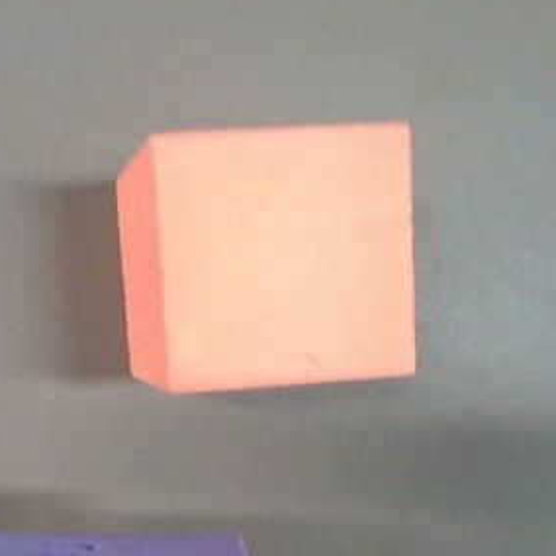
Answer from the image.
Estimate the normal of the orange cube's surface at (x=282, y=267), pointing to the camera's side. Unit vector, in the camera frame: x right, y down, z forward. [0.32, -0.01, -0.95]
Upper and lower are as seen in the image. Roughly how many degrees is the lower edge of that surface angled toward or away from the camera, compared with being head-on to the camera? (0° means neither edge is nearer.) toward by 1 degree
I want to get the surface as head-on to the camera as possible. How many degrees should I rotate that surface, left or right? turn it left by 19 degrees
